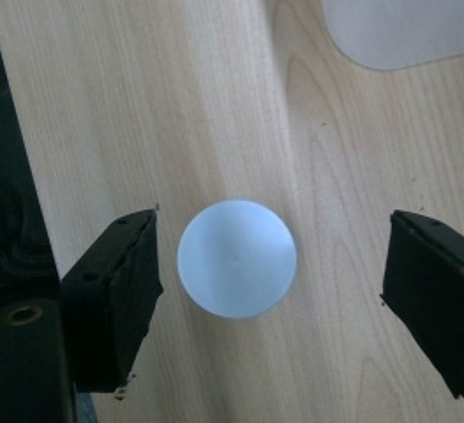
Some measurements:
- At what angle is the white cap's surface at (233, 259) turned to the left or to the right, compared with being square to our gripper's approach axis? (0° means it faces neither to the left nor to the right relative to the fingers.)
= 1° right
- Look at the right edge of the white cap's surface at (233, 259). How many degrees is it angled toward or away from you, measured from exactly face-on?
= 1° away
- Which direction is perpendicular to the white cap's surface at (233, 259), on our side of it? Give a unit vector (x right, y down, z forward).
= [0.01, 0.04, -1.00]
